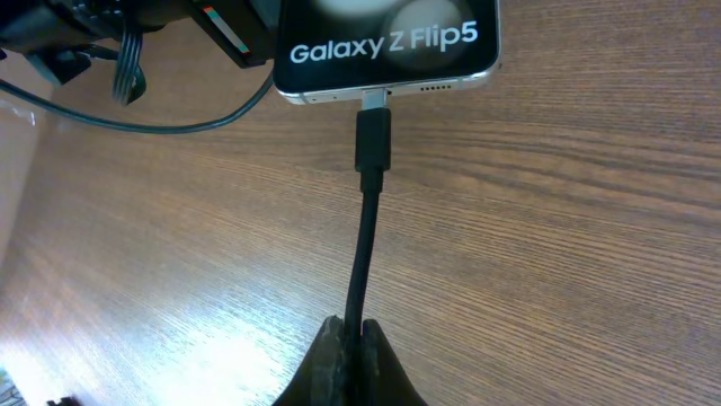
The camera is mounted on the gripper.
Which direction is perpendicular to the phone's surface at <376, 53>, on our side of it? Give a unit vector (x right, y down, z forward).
(-0.25, -0.18, -0.95)
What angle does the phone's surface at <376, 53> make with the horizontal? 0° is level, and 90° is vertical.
17°
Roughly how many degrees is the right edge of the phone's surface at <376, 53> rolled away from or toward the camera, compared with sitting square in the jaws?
toward the camera by 15°
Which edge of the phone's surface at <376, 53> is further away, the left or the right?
the left edge
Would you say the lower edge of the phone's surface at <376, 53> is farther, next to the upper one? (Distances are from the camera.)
no
